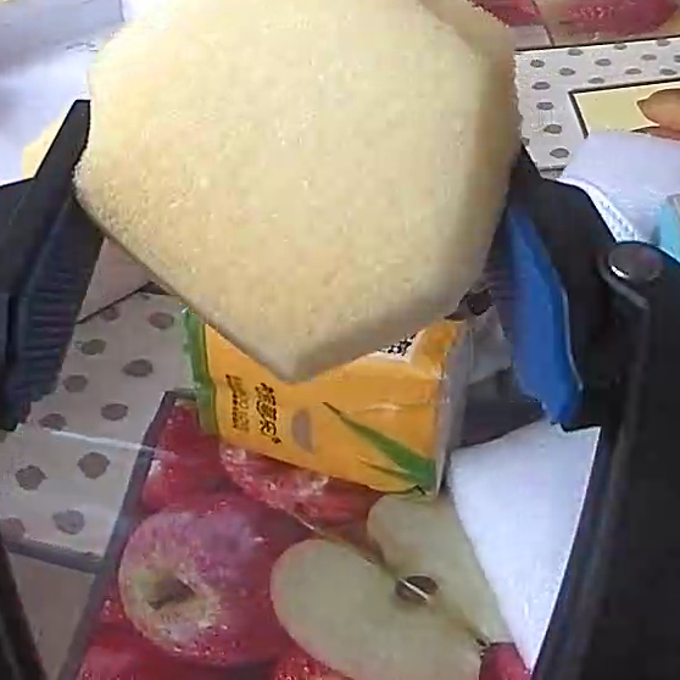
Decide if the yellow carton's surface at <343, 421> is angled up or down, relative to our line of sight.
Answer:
down
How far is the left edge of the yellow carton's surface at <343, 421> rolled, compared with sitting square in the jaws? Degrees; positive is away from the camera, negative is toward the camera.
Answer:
26
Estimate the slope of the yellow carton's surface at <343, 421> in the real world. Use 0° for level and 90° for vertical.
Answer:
79 degrees
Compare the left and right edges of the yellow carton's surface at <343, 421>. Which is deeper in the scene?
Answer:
left
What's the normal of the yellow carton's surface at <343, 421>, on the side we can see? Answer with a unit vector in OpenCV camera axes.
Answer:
(-0.38, 0.56, -0.74)
